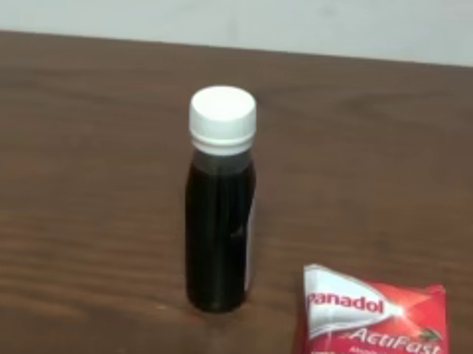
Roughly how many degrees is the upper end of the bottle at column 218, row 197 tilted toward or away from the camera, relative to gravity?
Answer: 5 deg away from the camera
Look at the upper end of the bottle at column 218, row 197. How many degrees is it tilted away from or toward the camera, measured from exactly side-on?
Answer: 33 deg toward the camera
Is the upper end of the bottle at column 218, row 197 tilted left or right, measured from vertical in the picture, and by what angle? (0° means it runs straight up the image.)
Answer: 1 deg right
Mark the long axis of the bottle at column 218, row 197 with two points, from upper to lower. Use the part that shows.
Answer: column 220, row 87 and column 216, row 311
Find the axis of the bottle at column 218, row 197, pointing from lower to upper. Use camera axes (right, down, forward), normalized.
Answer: [0.02, -0.87, -0.50]
